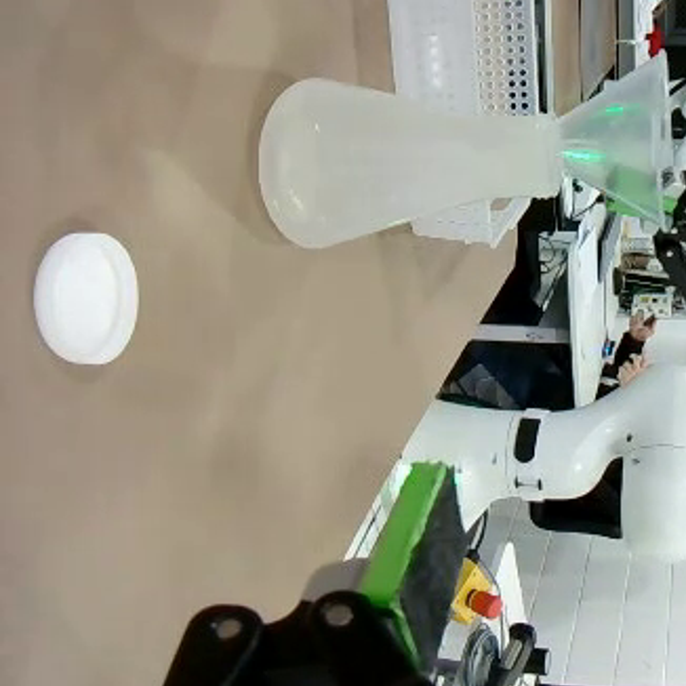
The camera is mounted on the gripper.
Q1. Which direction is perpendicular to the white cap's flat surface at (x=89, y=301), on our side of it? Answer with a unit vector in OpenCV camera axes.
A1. [0.87, 0.03, -0.48]

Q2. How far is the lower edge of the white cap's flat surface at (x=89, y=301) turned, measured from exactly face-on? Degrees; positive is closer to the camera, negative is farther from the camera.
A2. -2

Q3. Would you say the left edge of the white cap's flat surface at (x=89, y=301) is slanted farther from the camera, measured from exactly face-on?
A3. No

